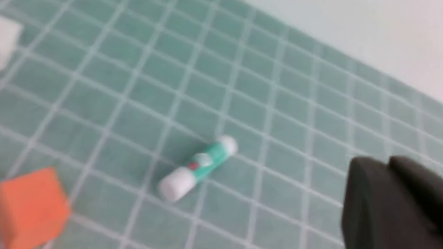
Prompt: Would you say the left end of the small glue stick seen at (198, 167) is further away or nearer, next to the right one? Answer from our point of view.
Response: Nearer

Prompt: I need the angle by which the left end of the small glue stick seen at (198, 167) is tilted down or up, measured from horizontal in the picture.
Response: Down by 38 degrees

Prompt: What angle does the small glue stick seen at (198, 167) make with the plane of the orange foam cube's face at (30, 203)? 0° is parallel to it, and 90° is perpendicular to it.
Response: 1 degree

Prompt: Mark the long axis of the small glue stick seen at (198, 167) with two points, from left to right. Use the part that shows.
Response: (162, 196) and (234, 139)

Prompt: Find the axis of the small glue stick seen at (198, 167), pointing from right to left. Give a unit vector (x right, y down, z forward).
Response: x=-0.58, y=0.42, z=-0.70

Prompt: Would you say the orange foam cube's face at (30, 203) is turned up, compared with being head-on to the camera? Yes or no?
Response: Yes

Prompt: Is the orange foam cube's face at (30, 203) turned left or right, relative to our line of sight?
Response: Right

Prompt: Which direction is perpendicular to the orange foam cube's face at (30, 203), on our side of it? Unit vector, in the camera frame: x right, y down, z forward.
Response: x=0.46, y=-0.55, z=-0.69

